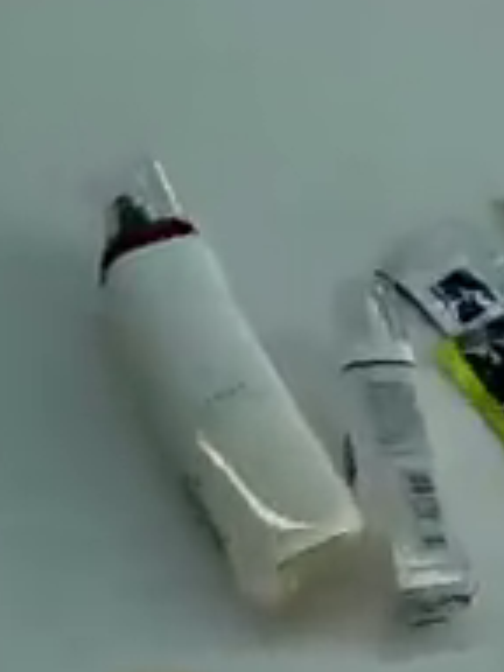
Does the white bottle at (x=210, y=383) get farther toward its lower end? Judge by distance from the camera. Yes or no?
No.
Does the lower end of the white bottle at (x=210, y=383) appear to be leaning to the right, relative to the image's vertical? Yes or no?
Yes.
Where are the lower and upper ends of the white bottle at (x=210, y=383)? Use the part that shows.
(x=320, y=578) and (x=120, y=179)
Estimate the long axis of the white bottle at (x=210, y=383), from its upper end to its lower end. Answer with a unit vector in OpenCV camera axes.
(0.42, 0.73, -0.53)
